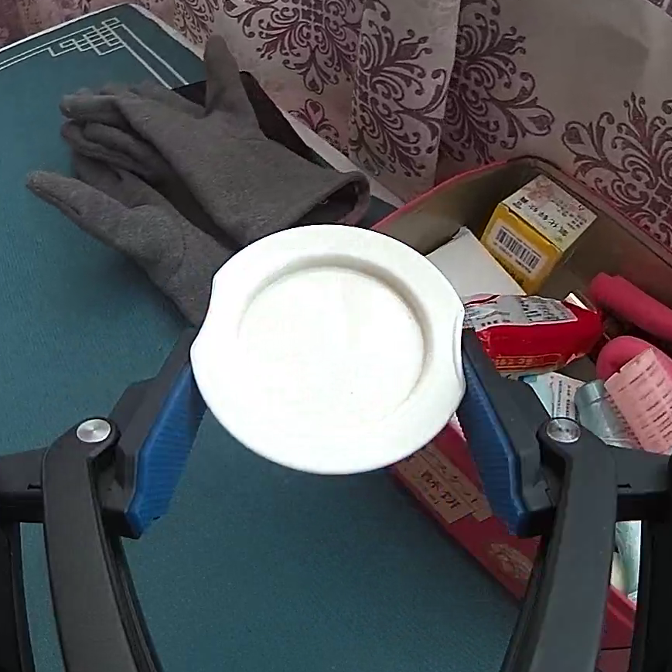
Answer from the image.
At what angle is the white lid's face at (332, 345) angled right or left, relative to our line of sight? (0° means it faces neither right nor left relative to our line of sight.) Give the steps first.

Normal (right, down, forward): (0.06, -0.39, -0.92)
Result: right by 3°

